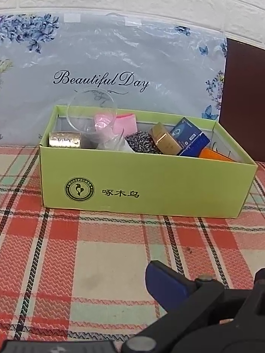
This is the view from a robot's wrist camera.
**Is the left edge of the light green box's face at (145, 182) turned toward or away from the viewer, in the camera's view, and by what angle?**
toward by 9 degrees

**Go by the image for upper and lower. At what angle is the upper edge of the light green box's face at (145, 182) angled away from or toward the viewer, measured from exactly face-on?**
toward by 34 degrees

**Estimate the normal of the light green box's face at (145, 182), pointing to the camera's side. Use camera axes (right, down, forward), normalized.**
(0.10, 0.54, -0.84)

